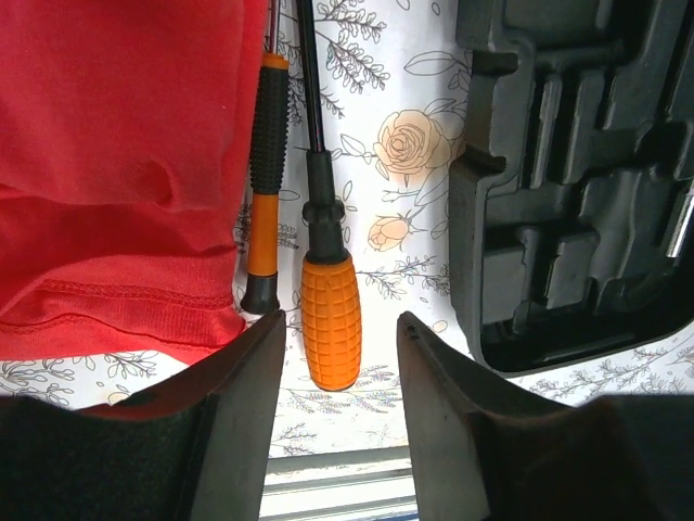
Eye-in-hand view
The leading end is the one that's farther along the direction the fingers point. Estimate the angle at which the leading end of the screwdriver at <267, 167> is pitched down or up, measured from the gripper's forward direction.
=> 62° up.
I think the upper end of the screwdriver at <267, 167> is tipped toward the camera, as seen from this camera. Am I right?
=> Yes.
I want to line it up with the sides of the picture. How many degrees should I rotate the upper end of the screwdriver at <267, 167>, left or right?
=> Turn it 3° left.
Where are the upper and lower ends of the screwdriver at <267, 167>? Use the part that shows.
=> <276, 0> and <260, 314>
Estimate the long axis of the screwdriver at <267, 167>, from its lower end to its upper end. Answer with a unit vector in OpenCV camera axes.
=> [0.12, -0.92, -0.36]
